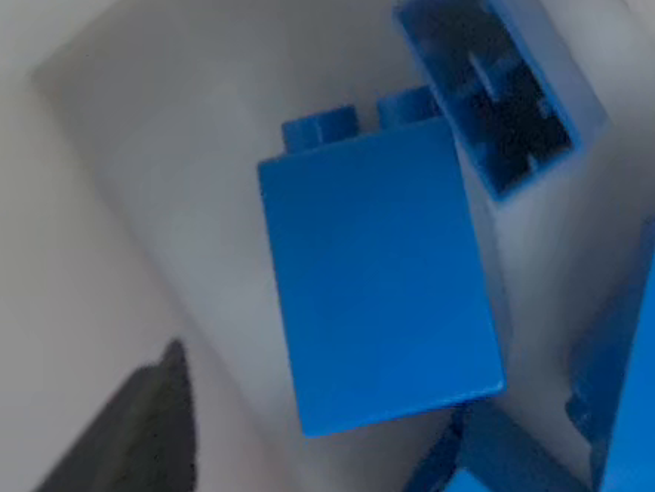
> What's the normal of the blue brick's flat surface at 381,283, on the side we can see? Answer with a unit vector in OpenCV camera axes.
[-0.23, 0.22, -0.95]
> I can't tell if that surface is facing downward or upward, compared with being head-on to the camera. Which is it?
Downward
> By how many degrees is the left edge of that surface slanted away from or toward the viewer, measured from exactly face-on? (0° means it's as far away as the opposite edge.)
10° away from the viewer
